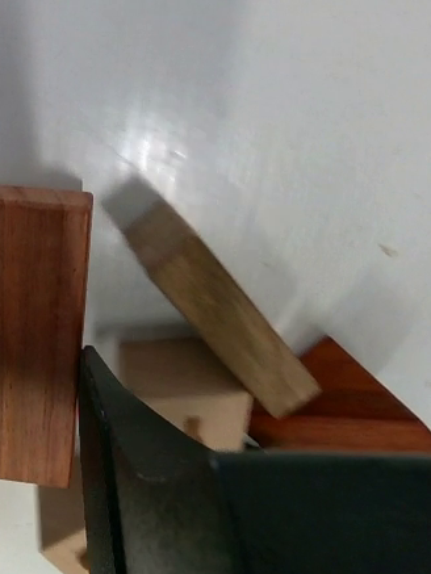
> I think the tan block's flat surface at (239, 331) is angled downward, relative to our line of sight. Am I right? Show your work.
Normal (right, down, forward): (0.31, 0.46, -0.83)
Result: Yep
